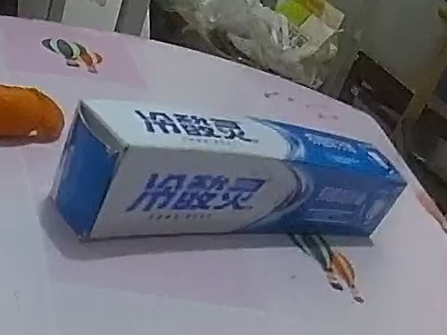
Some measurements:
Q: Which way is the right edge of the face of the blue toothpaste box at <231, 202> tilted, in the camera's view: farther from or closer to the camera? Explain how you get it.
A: Normal (right, down, forward): [0.56, 0.58, -0.59]
Result: Farther from the camera.
